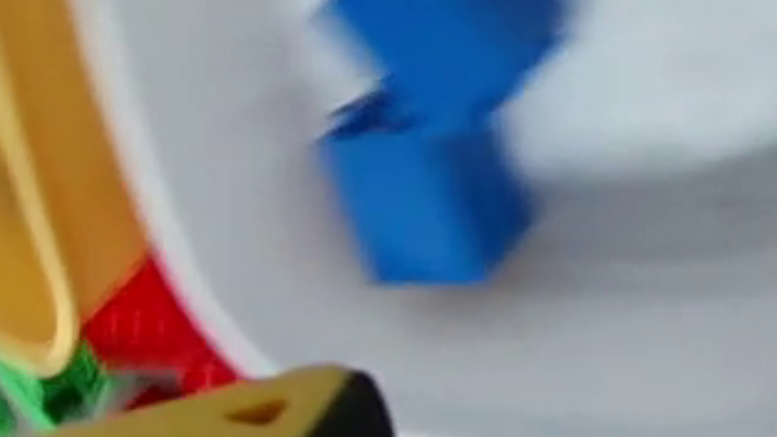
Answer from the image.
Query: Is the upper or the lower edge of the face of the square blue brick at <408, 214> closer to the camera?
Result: upper
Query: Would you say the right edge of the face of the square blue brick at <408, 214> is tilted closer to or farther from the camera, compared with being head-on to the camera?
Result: closer
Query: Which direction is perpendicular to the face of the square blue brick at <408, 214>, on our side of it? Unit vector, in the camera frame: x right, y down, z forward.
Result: [-0.54, 0.45, -0.71]
